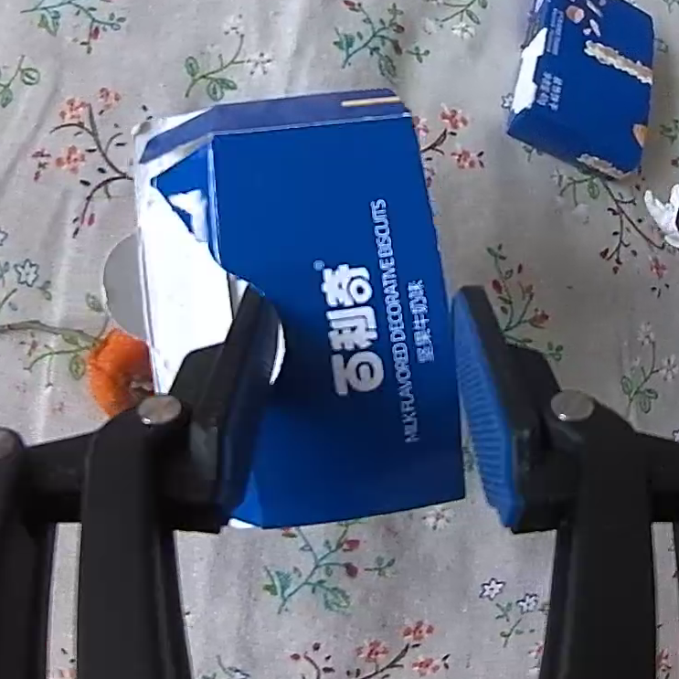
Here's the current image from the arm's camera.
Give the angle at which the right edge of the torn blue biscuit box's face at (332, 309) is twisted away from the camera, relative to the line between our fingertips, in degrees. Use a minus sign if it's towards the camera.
6
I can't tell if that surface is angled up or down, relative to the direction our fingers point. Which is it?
up
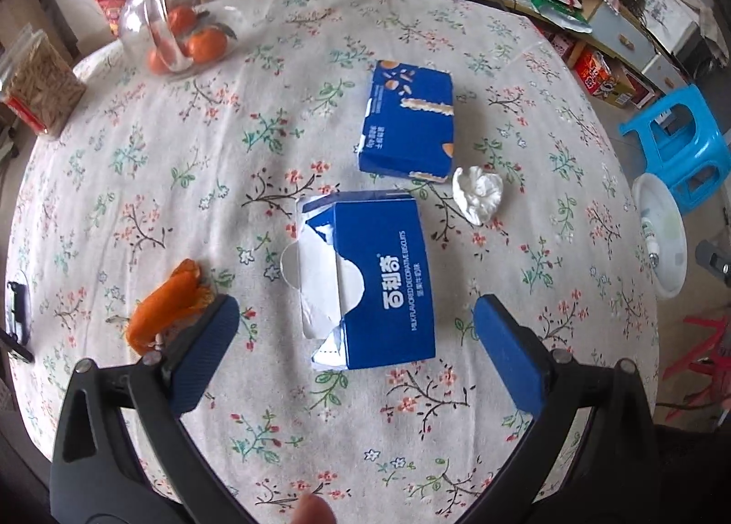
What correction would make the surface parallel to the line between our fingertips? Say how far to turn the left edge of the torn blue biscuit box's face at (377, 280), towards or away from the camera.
turn it away from the camera by 2°
